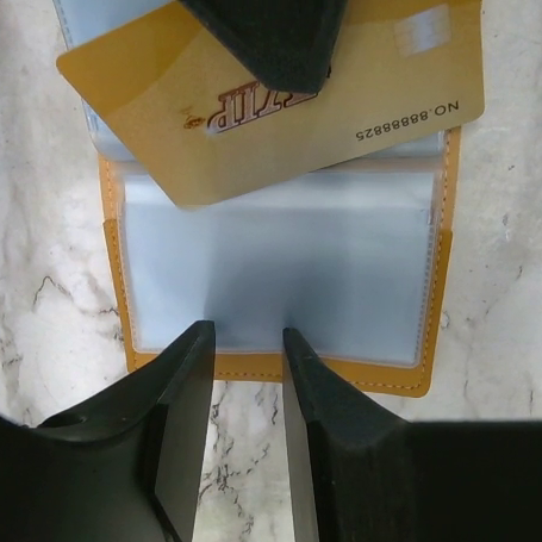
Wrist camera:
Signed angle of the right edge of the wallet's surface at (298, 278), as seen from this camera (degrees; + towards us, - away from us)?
6

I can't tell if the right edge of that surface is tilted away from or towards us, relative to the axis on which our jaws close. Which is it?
Towards

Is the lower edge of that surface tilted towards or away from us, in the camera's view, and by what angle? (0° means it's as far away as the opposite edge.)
21 degrees away

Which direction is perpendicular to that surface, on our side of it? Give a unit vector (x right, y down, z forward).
x=-0.15, y=0.35, z=-0.93

